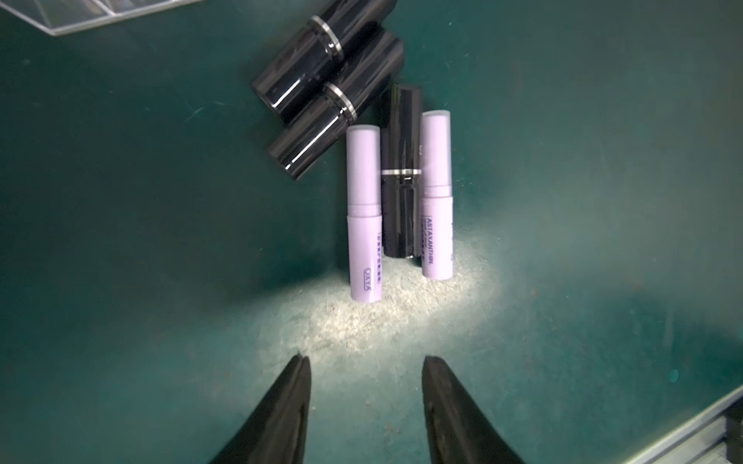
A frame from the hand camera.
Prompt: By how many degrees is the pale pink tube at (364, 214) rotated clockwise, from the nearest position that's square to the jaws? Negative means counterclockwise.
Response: -1

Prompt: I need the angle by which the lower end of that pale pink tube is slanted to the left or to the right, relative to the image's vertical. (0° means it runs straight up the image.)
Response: to the right by 1°

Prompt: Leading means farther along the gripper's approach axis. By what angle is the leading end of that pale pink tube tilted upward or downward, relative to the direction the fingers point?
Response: upward by 70°

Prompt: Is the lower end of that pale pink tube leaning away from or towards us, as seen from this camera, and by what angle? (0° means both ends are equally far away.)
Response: away from us by 5°

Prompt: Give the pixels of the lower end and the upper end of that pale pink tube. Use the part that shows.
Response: (366, 302) and (362, 125)

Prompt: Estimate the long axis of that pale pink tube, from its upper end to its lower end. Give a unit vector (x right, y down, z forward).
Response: [0.02, 0.99, 0.14]

